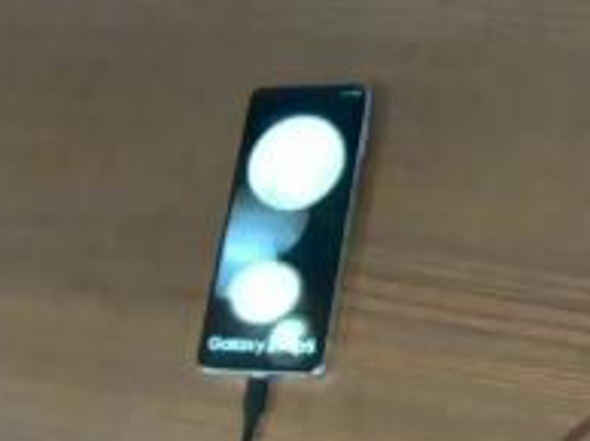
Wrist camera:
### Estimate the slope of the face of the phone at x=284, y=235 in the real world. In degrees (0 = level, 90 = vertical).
0 deg.

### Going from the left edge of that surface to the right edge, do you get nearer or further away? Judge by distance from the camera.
Nearer.

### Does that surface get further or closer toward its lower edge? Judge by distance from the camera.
Closer.

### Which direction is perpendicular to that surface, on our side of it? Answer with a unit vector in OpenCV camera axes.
x=-0.41, y=-0.43, z=-0.81

